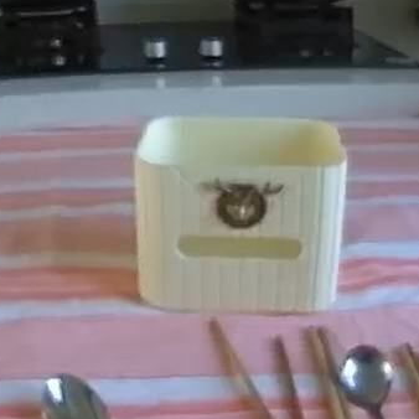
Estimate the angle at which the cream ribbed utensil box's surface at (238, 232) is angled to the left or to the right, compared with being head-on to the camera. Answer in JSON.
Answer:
{"direction": "left", "degrees": 1}
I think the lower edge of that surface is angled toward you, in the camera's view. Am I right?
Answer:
No
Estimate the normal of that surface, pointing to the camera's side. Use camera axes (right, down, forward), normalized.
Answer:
[-0.04, 0.40, -0.92]
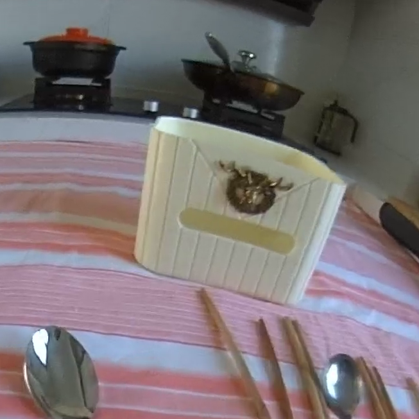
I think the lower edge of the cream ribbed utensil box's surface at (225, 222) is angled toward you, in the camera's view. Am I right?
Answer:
No
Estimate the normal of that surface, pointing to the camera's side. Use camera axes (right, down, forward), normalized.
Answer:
[0.01, 0.34, -0.94]
